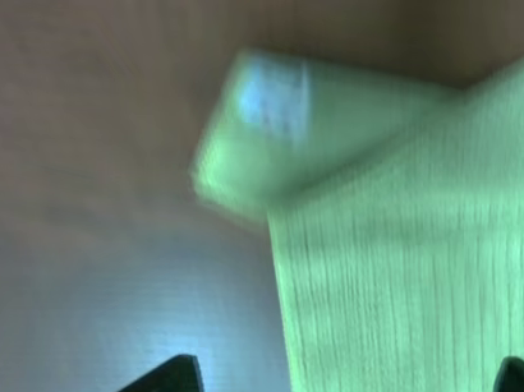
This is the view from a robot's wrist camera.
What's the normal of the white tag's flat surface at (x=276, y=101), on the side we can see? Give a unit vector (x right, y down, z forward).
(-0.06, 0.01, -1.00)
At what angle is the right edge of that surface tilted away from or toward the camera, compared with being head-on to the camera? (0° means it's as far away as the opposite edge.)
1° toward
